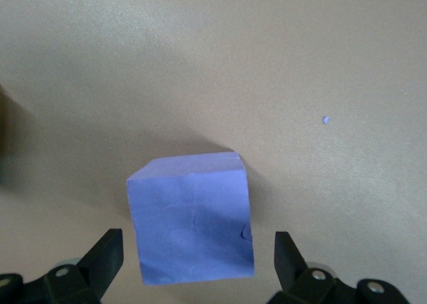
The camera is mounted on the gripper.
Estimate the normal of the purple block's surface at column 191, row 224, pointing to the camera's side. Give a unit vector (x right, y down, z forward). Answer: [-0.01, 0.15, -0.99]
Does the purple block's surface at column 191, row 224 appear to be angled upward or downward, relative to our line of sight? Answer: down
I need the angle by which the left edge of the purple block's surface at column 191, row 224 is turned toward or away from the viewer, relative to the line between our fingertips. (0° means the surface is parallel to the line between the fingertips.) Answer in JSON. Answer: {"direction": "none", "degrees": 0}
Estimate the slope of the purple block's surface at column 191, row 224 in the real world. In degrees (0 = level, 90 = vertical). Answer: 1 degree
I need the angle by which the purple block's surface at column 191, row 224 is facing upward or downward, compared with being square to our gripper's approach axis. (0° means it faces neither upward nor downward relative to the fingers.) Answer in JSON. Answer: {"direction": "down", "degrees": 3}
